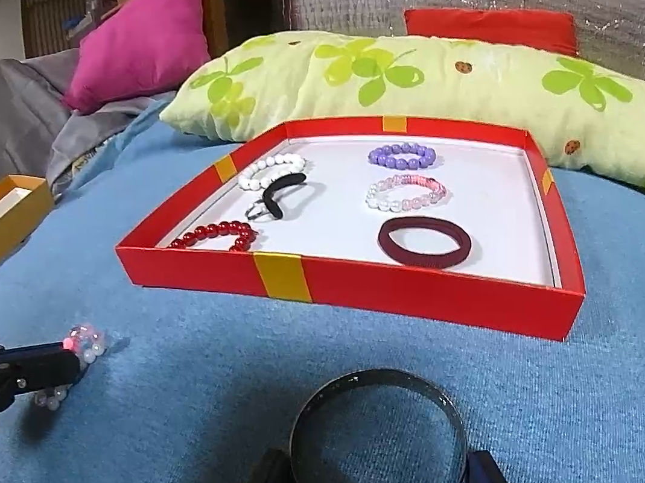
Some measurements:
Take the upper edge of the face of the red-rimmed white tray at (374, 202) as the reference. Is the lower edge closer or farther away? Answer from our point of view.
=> closer
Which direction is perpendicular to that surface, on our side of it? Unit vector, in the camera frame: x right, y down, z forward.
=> (-0.14, -0.84, -0.53)
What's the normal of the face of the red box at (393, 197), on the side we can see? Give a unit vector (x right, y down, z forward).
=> (-0.13, -0.84, -0.53)
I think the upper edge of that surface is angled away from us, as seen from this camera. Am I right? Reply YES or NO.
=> YES
